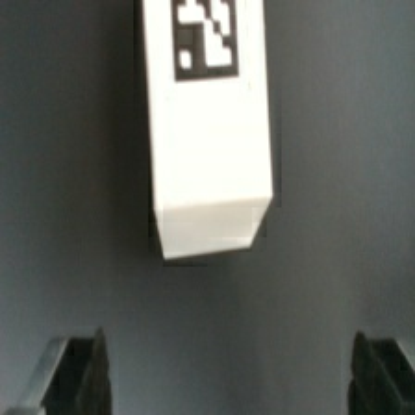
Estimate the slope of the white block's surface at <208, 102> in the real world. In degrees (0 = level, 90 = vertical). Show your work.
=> Normal (right, down, forward): x=0.07, y=-0.09, z=-0.99
Up: x=0.06, y=-0.07, z=-1.00
Result: 1°
